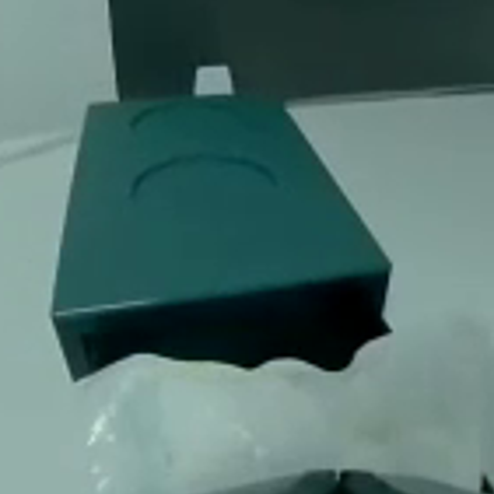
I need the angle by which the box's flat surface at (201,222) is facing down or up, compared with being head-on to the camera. up by 56 deg
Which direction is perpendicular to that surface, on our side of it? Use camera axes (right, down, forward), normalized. x=-0.02, y=-0.80, z=-0.60
